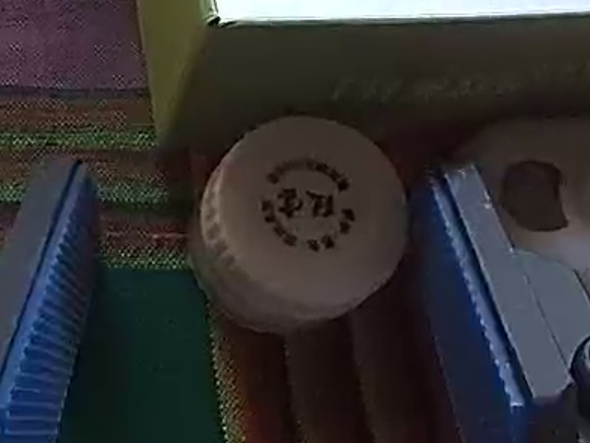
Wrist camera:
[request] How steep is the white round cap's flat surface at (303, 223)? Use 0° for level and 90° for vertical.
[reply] 3 degrees
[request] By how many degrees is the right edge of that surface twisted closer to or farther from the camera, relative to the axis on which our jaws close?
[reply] Farther by 13 degrees
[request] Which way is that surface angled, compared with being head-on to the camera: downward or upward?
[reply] Up
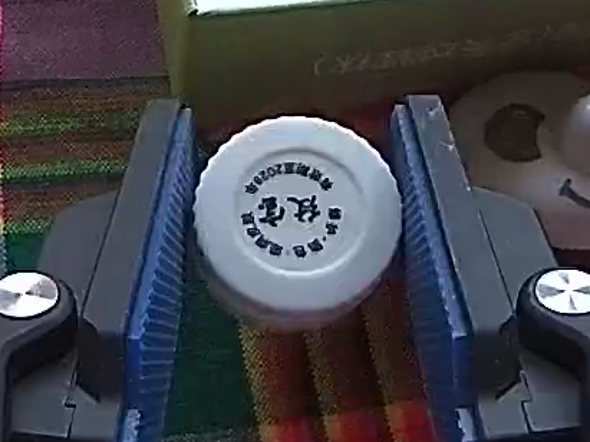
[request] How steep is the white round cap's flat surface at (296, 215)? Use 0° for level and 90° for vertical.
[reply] 9 degrees
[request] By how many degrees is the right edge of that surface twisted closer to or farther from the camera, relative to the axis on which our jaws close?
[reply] Farther by 2 degrees
